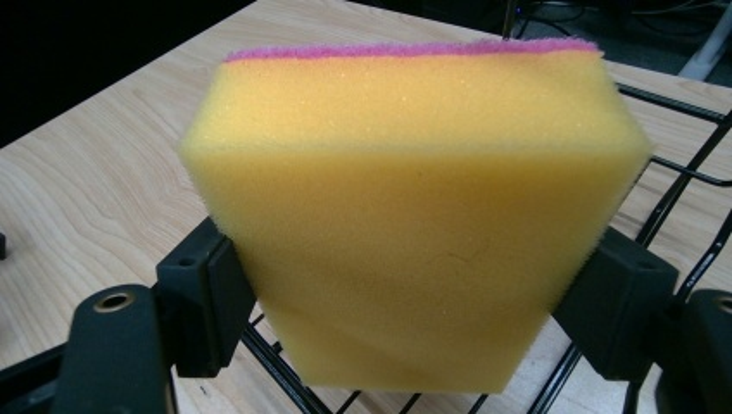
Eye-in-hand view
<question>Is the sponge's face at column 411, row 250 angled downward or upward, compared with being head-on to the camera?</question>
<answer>Downward</answer>
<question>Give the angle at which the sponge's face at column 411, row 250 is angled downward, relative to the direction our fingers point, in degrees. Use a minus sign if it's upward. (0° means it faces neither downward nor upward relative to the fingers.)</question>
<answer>30</answer>
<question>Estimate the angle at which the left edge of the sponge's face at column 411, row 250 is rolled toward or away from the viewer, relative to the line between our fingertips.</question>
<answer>Away from the viewer by 5°</answer>
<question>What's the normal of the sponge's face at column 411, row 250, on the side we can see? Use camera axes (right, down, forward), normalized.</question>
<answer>(-0.08, 0.74, -0.66)</answer>
